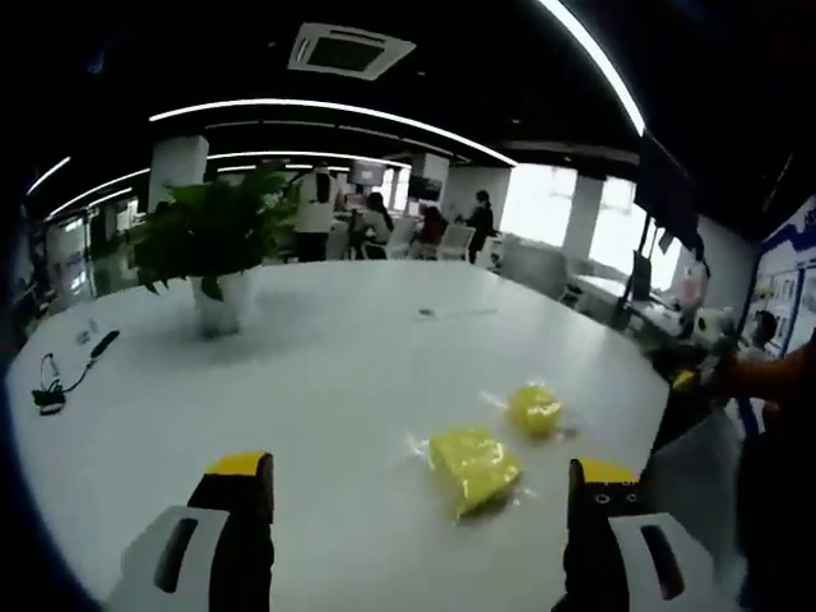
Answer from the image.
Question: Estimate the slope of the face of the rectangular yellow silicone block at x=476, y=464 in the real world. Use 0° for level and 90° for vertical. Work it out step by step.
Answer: Normal (right, down, forward): (0.17, -0.90, -0.40)
Up: (0.14, -0.93, -0.35)
Result: 3 degrees.

